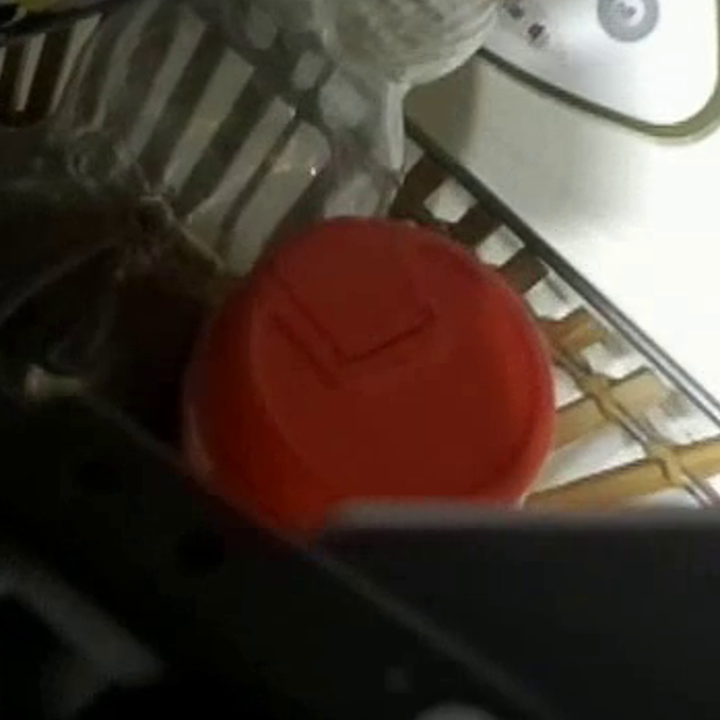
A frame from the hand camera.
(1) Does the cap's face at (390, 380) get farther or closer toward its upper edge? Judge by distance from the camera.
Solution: farther
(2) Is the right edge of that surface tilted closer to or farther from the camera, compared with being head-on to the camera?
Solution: farther
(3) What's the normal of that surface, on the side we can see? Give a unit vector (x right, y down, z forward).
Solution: x=0.26, y=-0.46, z=-0.85
